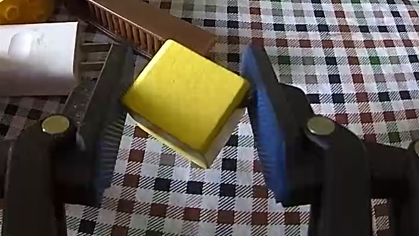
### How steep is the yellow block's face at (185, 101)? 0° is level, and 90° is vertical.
15°

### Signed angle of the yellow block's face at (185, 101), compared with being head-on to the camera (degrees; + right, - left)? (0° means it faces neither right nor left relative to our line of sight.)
-5

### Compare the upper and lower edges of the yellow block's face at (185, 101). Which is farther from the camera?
the upper edge

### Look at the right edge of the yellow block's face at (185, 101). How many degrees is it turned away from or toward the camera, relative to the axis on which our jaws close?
5° toward the camera

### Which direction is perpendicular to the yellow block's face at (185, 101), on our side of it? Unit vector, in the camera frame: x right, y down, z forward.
x=-0.02, y=-0.24, z=-0.97

